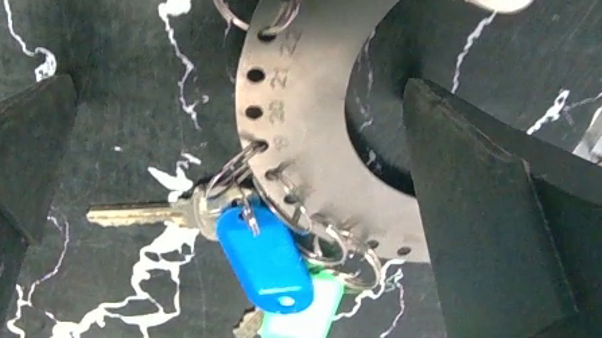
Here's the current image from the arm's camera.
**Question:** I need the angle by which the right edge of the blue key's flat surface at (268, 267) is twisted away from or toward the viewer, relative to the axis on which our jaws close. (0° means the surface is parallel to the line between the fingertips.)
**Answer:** Toward by 5°.

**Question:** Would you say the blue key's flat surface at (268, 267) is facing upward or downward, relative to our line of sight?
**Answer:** Down.

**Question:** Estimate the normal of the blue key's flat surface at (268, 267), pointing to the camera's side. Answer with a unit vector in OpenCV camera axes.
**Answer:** (-0.02, 0.63, -0.77)

